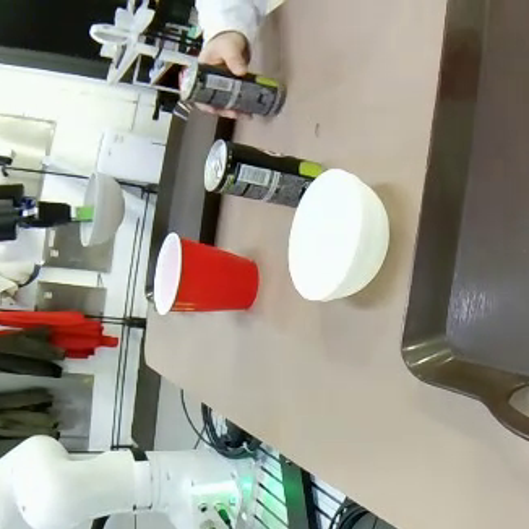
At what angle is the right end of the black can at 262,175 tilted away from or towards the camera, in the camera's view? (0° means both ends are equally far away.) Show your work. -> Ends: right 319,187; left 205,165
Axis, left to right (right, down, forward): x=0.92, y=0.13, z=0.36
Result: Away by 20 degrees.
